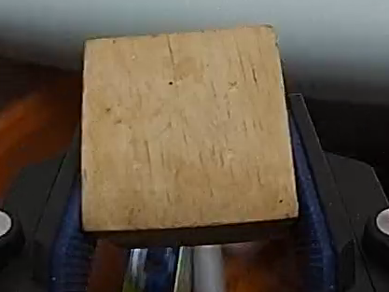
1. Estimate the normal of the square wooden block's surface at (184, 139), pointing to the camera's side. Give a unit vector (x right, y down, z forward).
(-0.03, -0.31, -0.95)
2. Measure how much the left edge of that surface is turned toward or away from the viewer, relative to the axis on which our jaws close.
2° away from the viewer
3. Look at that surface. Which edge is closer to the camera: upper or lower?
the lower edge
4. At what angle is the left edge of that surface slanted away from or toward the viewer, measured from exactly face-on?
3° away from the viewer
